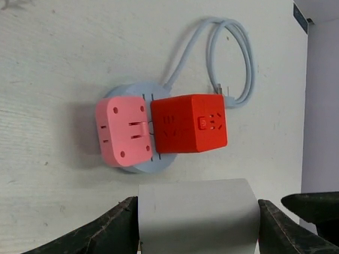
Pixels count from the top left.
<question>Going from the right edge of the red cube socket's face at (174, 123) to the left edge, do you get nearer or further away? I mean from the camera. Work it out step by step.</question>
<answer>Normal (right, down, forward): [-0.68, 0.10, -0.72]
Result: further away</answer>
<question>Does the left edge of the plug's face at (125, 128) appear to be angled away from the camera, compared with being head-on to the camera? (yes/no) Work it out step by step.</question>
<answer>Normal (right, down, forward): [0.80, -0.08, -0.59]
Result: no</answer>
